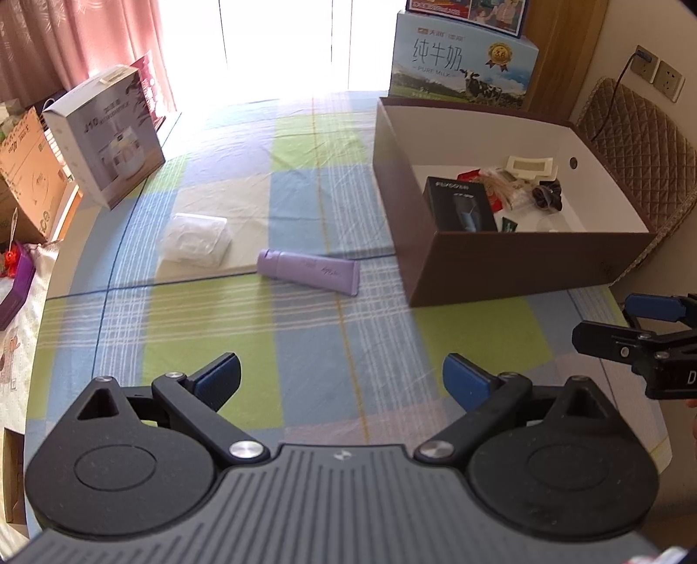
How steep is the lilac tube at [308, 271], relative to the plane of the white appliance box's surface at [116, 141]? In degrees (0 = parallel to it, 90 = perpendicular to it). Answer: 65 degrees
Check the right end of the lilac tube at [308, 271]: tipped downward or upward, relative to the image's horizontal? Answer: down
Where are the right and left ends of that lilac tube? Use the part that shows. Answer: [360, 280] and [257, 261]
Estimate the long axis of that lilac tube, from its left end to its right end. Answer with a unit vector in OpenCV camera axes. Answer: x=0.97, y=0.18, z=0.15
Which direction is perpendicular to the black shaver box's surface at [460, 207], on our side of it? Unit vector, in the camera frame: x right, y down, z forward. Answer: x=0.04, y=-0.55, z=-0.84
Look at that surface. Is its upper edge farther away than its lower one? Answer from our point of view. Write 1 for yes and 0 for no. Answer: 1
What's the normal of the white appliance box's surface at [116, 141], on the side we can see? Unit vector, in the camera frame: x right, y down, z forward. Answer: x=0.89, y=0.41, z=-0.20
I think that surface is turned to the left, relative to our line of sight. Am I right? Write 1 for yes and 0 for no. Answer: 0
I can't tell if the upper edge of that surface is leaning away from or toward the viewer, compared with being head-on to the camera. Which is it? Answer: toward
